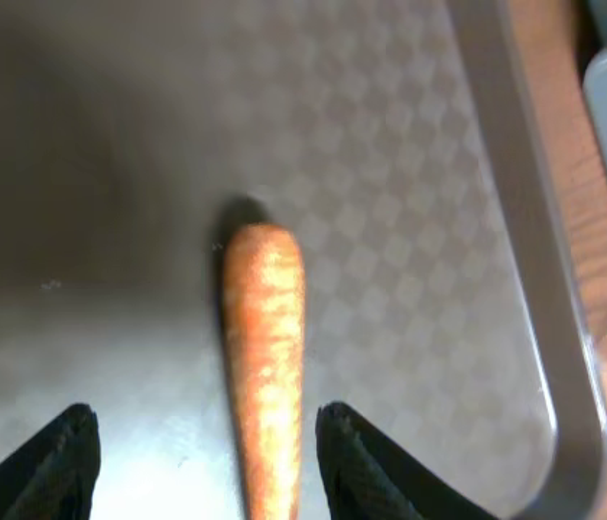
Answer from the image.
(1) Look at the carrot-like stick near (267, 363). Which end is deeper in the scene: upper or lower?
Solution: lower
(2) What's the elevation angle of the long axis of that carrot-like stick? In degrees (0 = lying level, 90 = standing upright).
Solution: 4 degrees
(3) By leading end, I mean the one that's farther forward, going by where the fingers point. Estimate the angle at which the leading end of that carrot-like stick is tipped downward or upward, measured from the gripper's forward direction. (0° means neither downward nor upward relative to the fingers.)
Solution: up by 68 degrees
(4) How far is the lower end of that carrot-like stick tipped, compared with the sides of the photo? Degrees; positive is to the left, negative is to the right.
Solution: -3
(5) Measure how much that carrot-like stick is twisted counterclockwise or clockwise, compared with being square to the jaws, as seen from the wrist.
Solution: CCW by 4 degrees
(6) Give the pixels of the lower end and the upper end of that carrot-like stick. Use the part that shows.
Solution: (274, 519) and (260, 224)
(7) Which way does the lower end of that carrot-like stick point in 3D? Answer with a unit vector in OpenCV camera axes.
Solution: x=0.04, y=1.00, z=0.07
